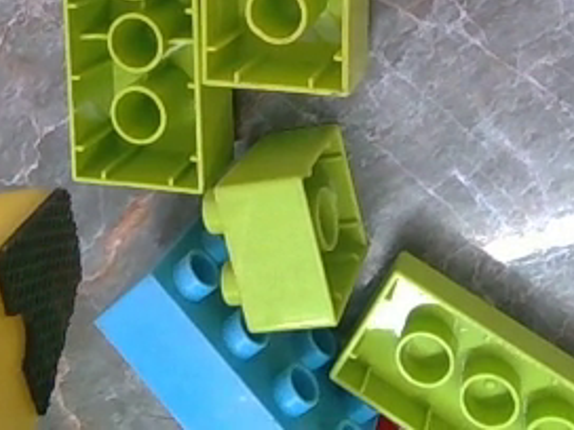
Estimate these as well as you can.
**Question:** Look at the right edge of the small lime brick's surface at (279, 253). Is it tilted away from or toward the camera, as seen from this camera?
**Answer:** toward the camera

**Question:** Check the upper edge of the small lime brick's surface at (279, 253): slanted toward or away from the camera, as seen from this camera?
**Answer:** toward the camera

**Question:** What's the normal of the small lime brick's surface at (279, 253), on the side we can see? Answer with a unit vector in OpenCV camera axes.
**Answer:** (-0.29, 0.41, -0.86)

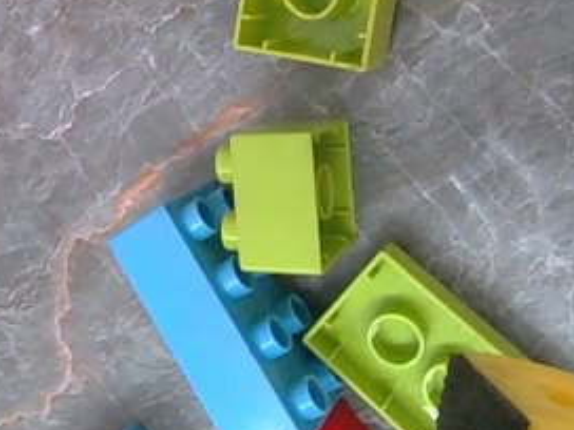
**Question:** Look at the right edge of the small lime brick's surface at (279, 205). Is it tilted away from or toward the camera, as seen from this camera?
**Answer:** toward the camera

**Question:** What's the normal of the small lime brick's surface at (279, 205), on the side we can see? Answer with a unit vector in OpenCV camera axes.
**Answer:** (-0.31, 0.21, -0.93)

